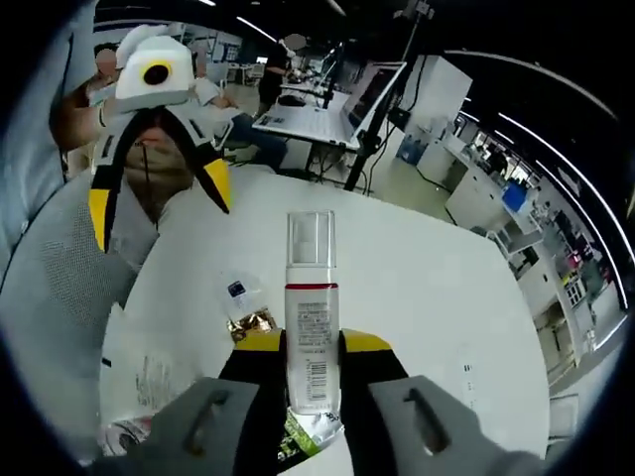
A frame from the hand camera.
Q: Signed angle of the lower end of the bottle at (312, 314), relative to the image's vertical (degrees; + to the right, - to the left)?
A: 1
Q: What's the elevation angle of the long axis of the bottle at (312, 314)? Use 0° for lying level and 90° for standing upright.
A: 30°
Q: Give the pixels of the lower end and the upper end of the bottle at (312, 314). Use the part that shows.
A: (314, 414) and (310, 211)
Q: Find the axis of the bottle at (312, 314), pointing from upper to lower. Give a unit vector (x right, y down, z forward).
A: [0.02, 0.98, -0.21]
